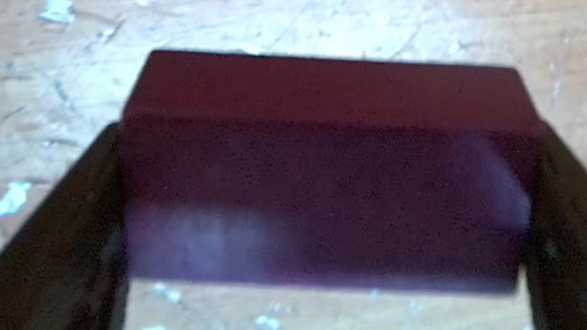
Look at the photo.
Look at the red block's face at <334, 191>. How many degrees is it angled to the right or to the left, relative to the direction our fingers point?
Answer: 2 deg to the right
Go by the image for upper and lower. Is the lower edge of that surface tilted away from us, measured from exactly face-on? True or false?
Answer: true
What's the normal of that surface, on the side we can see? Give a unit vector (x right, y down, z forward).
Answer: (-0.02, 0.65, -0.76)
